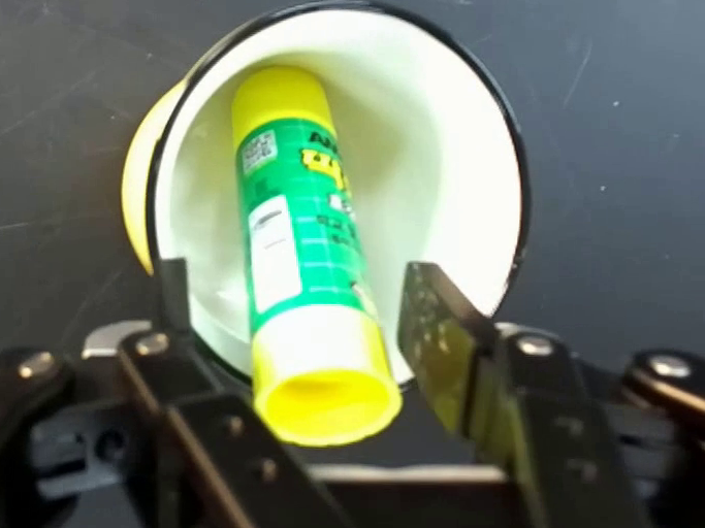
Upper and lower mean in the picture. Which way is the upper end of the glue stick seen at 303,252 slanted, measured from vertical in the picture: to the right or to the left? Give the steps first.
Ends: upper 270,67; lower 338,444
Result: Left.
